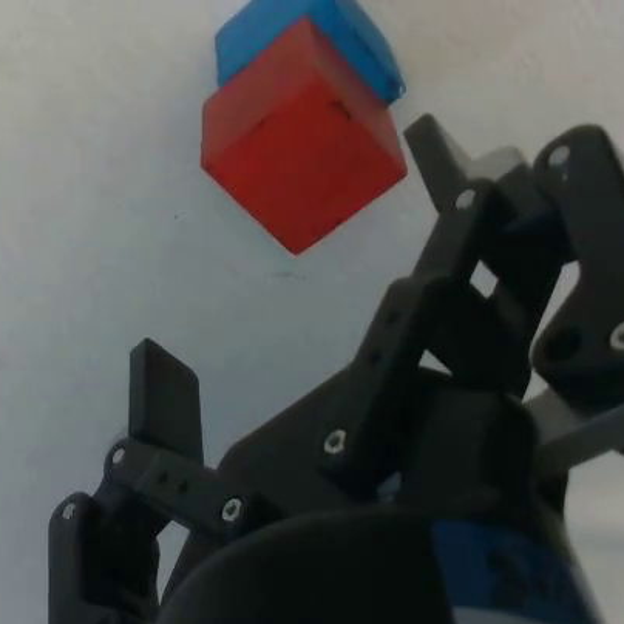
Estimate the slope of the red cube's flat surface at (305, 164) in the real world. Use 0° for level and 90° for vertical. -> 1 degree
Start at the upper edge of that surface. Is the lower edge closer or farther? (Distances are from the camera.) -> farther
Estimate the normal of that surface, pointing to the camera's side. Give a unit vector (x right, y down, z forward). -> (0.09, 0.60, -0.80)
